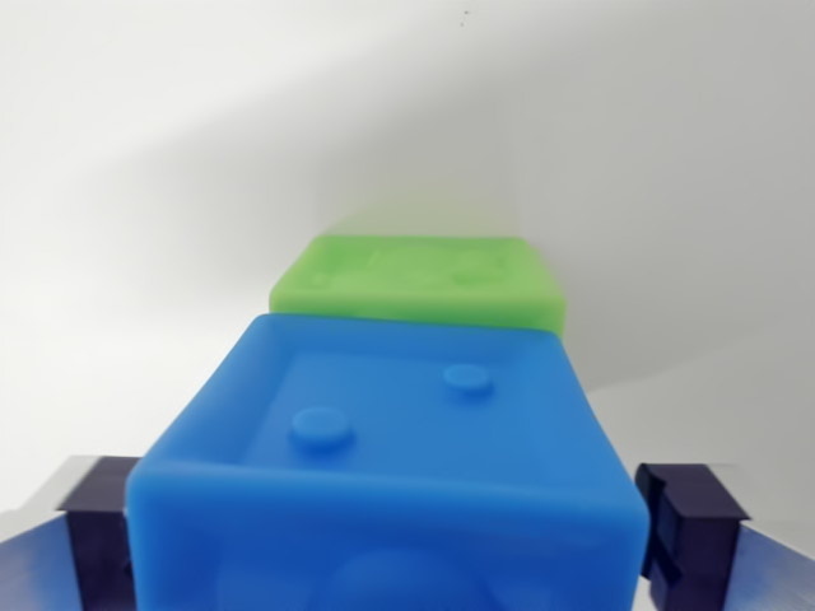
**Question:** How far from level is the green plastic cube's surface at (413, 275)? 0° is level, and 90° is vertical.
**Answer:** 89 degrees.

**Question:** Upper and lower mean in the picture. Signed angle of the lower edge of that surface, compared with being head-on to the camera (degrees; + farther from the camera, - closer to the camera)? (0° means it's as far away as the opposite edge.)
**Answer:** -75

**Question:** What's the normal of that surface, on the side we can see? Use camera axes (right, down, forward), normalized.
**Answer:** x=0.02, y=-0.95, z=-0.31

